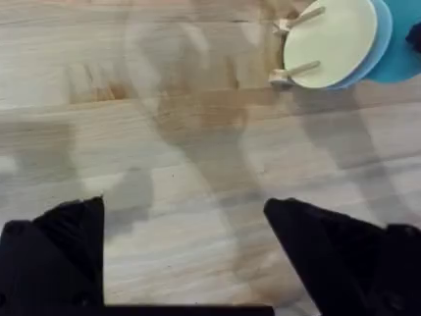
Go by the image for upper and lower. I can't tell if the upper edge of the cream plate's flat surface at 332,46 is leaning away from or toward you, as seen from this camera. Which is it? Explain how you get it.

Normal (right, down, forward): x=-0.72, y=-0.09, z=-0.69
Result: away

